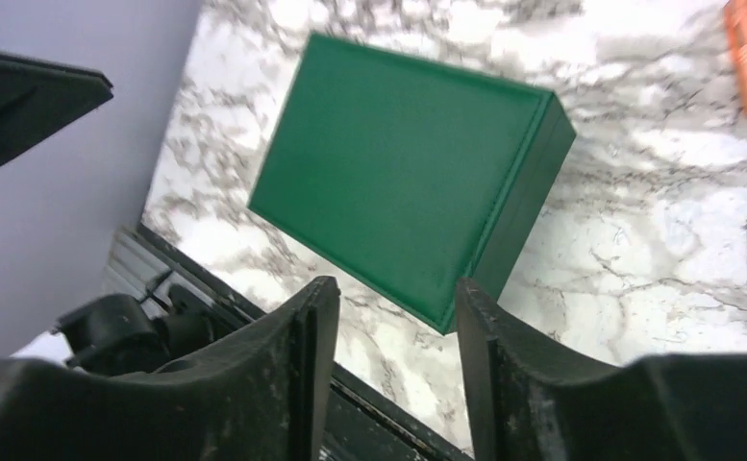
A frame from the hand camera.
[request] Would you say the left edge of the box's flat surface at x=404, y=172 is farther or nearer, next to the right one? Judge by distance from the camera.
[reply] farther
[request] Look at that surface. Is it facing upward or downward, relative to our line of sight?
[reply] upward
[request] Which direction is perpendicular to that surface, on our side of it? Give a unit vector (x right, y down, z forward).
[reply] (-0.57, -0.09, -0.82)
